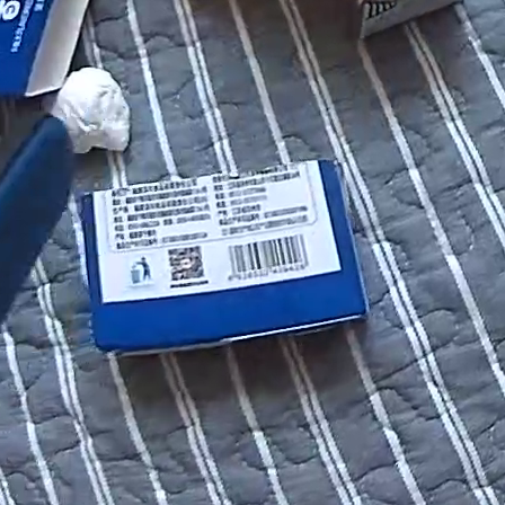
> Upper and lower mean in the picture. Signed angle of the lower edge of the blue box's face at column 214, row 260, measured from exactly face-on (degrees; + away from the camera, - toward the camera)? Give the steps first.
Normal (right, down, forward): x=-0.14, y=-0.14, z=-0.98
Result: -8
